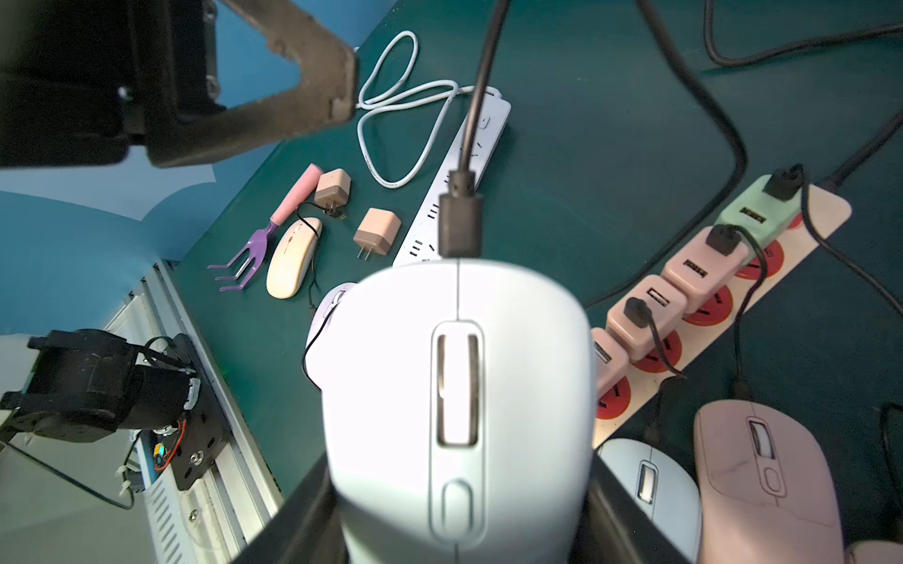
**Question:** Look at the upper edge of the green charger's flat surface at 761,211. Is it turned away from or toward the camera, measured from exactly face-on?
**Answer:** away from the camera

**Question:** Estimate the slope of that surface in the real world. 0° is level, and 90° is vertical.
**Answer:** 2°

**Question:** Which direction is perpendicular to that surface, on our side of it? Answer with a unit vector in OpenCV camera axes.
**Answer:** [-0.39, -0.39, -0.84]

